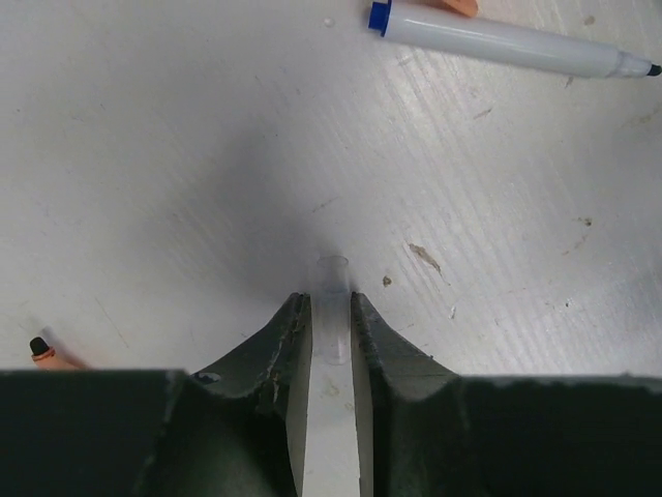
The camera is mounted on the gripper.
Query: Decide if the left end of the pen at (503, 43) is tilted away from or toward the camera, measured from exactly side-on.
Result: toward the camera
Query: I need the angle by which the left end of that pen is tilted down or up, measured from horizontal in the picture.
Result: 11 deg up
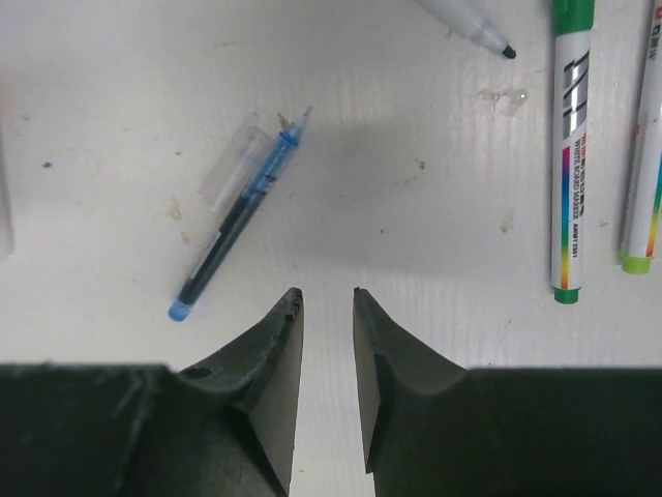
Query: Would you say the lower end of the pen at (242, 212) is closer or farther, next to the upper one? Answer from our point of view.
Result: farther
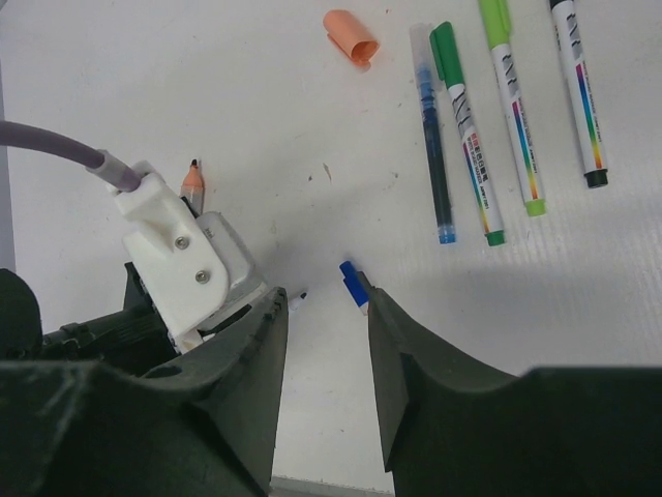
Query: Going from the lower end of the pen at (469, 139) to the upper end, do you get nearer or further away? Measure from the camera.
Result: further away
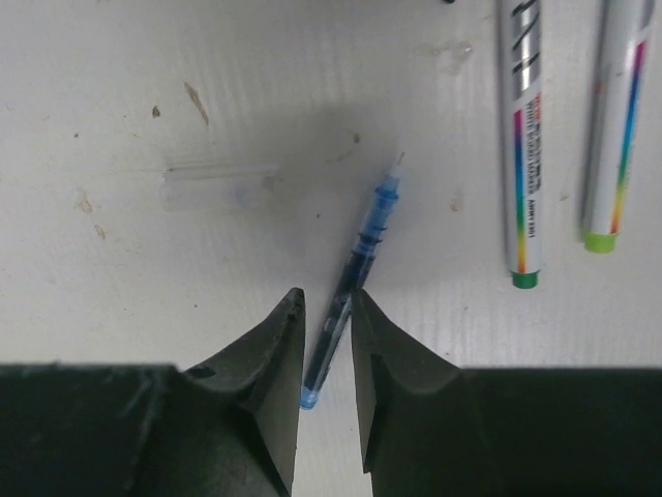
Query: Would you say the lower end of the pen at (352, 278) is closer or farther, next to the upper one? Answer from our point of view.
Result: farther
